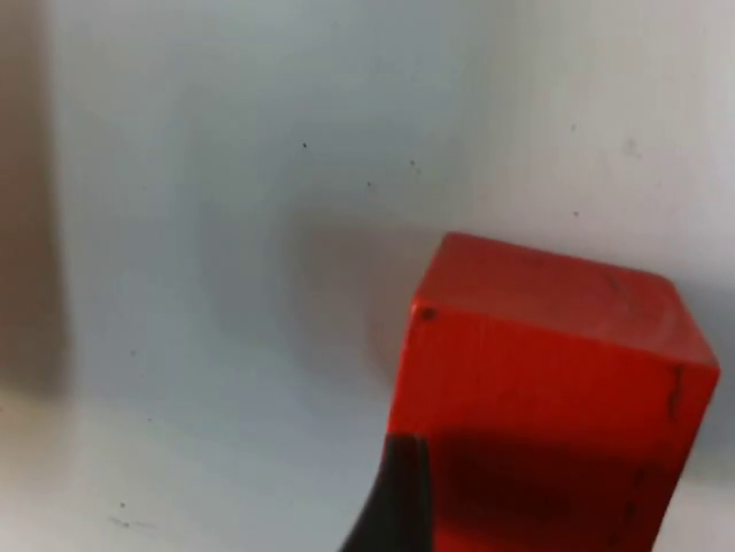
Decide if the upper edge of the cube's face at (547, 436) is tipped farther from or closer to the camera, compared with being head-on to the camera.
Closer to the camera
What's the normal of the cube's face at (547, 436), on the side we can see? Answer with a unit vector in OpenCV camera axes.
x=-0.22, y=0.22, z=-0.95
